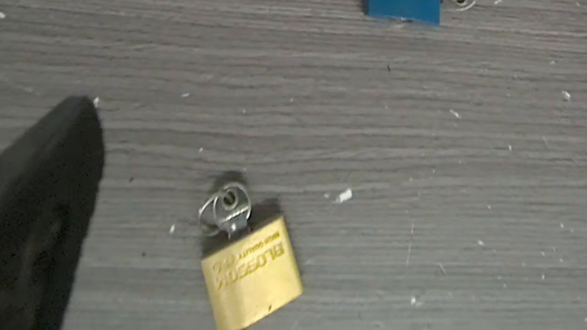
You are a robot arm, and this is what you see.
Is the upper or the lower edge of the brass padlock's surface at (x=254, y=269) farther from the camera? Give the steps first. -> Normal (right, down, forward): [0.06, 0.12, -0.99]
Result: lower
